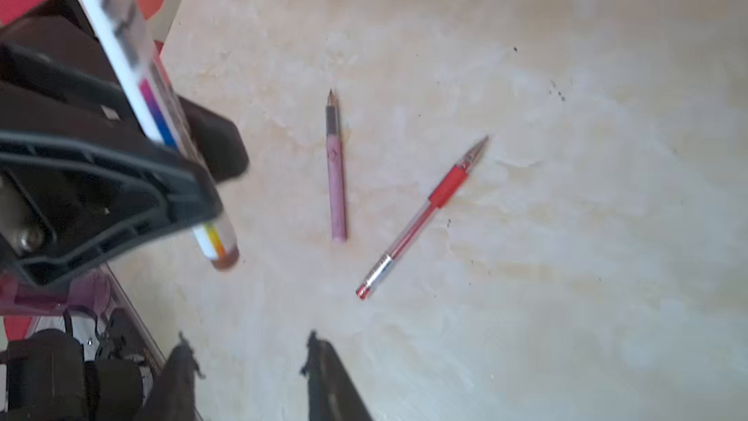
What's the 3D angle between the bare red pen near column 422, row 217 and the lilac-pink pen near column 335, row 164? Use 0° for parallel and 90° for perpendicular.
51°

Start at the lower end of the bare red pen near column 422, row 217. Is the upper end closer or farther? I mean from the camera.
closer

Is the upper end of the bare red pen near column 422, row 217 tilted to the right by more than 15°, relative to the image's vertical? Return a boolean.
true

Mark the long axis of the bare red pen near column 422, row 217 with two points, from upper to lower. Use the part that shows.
column 488, row 136 and column 358, row 297

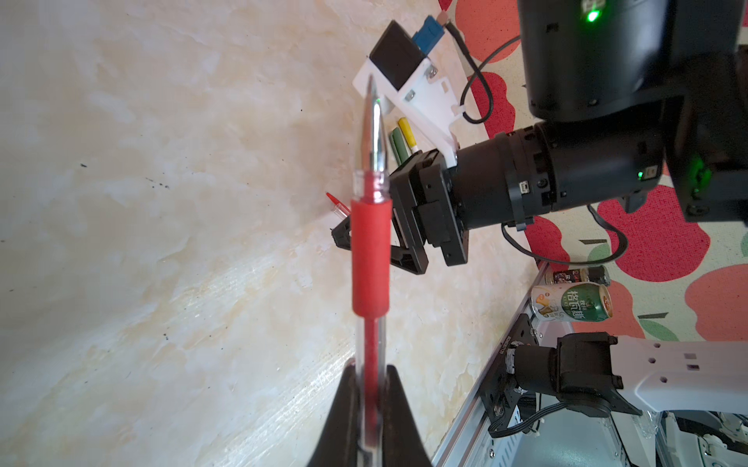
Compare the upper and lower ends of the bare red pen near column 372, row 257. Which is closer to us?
upper

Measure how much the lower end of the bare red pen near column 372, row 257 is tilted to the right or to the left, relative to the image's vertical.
left by 1°

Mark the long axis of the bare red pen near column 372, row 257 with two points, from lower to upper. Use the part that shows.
column 367, row 464 and column 376, row 76

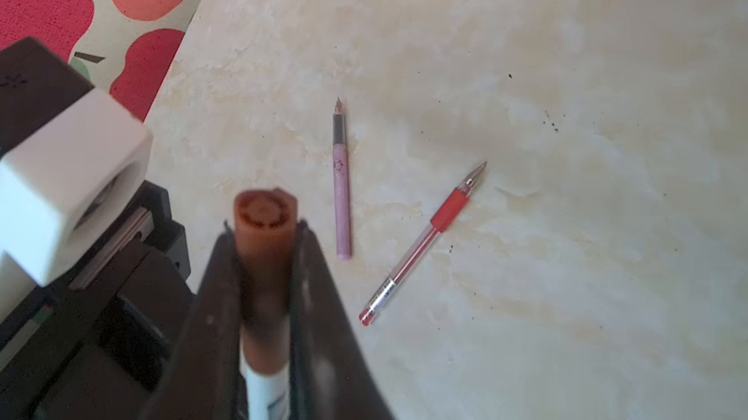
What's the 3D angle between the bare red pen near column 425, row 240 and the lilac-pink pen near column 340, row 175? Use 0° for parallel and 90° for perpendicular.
51°

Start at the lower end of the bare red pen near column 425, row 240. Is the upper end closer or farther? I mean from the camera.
closer

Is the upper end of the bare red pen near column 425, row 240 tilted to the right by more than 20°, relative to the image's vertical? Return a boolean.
true

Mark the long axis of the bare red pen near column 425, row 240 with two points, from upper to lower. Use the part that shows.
column 485, row 162 and column 361, row 322

